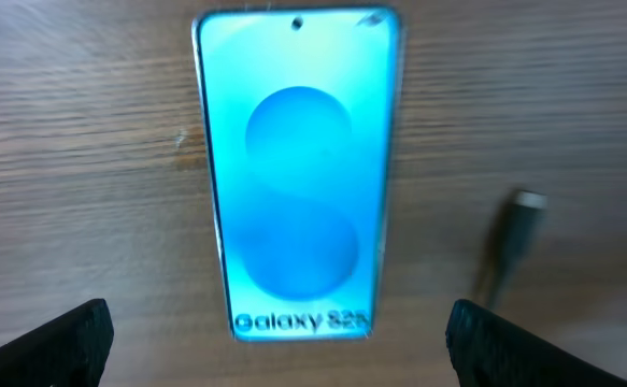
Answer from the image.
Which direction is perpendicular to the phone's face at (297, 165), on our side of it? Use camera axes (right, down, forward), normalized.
[0.09, 0.38, -0.92]
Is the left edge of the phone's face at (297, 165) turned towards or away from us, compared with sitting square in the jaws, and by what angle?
towards us by 1 degree
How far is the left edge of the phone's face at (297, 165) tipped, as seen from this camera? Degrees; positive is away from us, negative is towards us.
-3
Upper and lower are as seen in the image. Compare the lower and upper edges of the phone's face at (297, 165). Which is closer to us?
the upper edge
